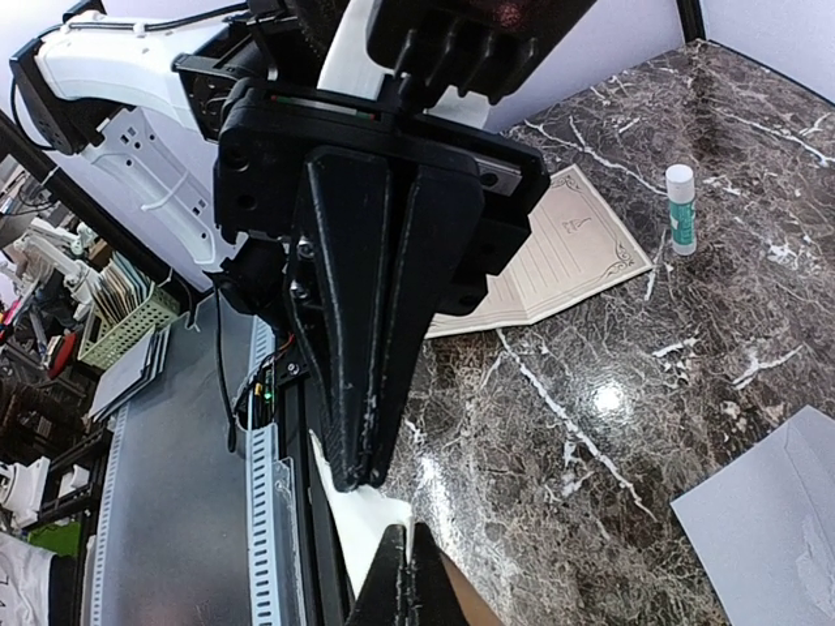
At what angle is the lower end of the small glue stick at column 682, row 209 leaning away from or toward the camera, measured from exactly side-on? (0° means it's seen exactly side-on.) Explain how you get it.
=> Ends: lower column 686, row 255; upper column 677, row 164
Axis, upper to lower (right, down, forward): x=0.47, y=0.59, z=0.66
Result: away from the camera by 42 degrees
